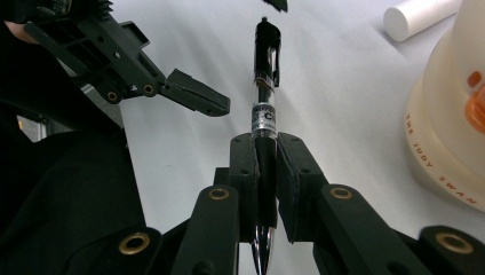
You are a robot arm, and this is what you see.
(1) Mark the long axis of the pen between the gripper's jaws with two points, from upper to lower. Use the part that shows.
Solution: column 266, row 17 and column 264, row 274
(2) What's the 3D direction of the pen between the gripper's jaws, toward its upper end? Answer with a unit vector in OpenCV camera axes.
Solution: [0.05, -0.89, 0.46]
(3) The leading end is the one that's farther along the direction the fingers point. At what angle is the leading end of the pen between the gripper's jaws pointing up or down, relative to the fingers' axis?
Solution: Up by 44°
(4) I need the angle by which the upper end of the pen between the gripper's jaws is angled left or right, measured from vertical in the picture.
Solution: 0°
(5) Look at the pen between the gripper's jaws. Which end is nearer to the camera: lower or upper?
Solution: The lower end
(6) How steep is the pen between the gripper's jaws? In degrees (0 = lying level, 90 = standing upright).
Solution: 6°
